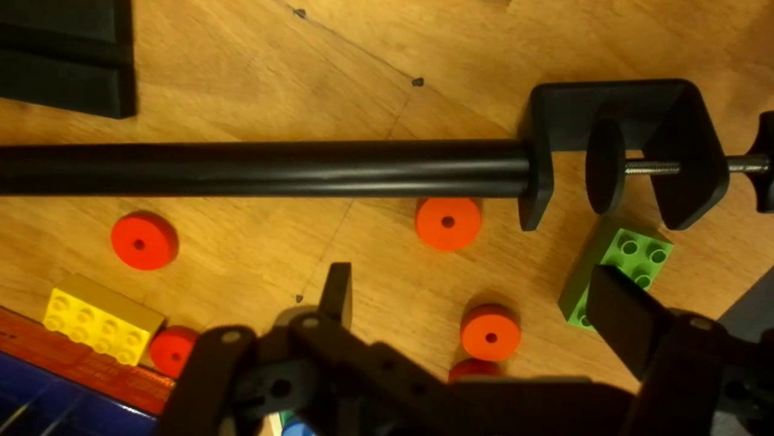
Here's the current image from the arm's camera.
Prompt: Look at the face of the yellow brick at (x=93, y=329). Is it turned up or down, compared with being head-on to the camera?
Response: Down

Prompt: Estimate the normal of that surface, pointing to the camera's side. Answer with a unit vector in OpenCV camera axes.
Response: x=-0.03, y=0.32, z=-0.95

